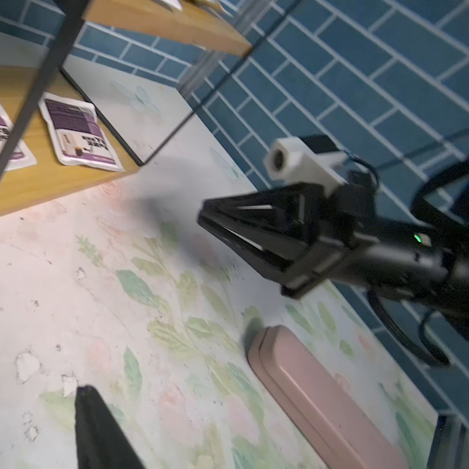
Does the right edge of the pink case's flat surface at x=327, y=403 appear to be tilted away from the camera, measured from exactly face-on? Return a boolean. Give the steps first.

Normal (right, down, forward): x=0.76, y=-0.52, z=-0.38
Result: True

